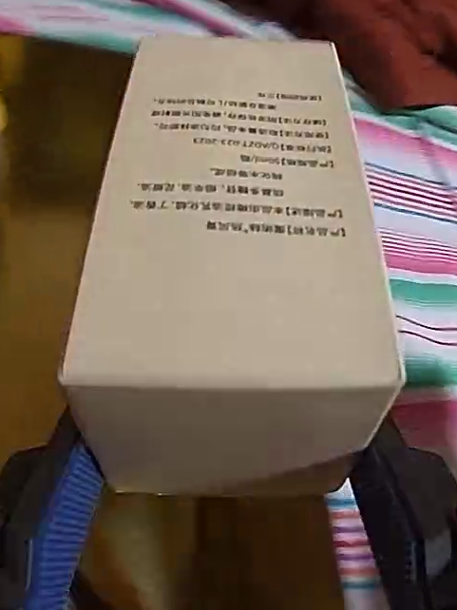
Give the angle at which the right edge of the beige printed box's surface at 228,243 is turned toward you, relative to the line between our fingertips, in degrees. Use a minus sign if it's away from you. -3
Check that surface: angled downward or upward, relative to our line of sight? up
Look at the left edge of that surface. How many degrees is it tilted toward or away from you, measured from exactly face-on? 6° toward
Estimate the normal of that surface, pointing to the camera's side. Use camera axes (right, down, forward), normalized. x=0.08, y=-0.53, z=-0.84
